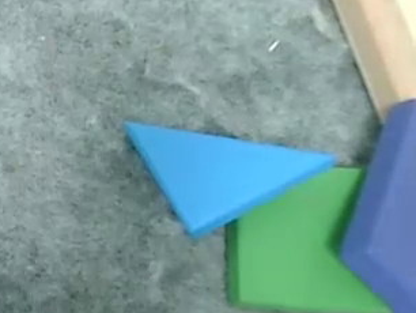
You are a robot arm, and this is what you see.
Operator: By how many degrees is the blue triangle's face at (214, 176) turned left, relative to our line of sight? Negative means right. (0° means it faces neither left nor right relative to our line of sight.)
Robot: 6
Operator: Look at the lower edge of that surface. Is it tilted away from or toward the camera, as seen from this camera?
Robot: Toward.
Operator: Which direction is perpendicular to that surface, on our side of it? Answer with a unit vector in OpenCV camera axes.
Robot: [-0.10, -0.39, -0.92]
